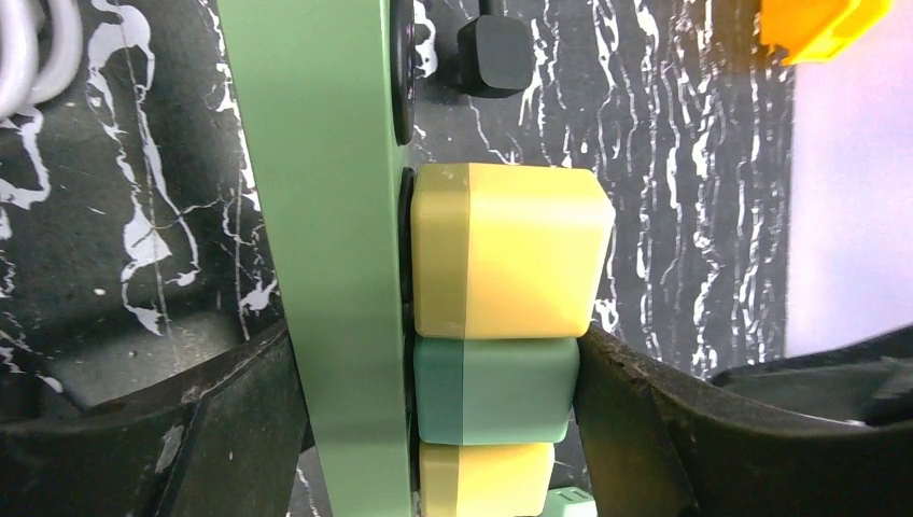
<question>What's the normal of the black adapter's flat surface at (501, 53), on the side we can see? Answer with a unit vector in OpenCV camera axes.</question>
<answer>x=0.66, y=0.05, z=-0.75</answer>
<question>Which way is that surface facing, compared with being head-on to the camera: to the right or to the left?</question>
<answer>Right</answer>
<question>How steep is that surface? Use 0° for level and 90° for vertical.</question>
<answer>5°</answer>
